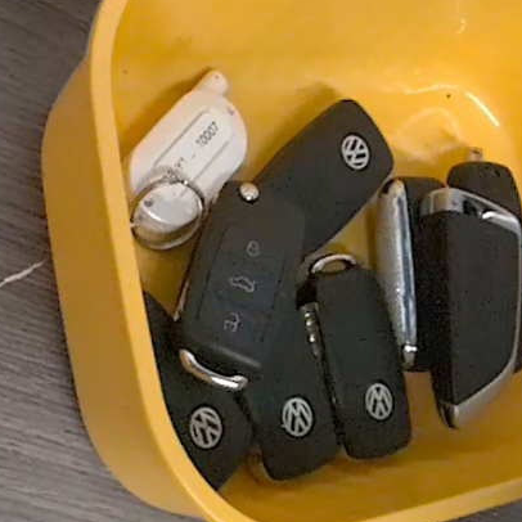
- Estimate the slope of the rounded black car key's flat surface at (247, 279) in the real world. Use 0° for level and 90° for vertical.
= 12°.
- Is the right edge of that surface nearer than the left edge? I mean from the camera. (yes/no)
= No.
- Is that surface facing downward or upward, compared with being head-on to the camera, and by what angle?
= 29° upward.
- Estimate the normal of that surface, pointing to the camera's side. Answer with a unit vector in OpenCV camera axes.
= x=0.49, y=-0.44, z=-0.75
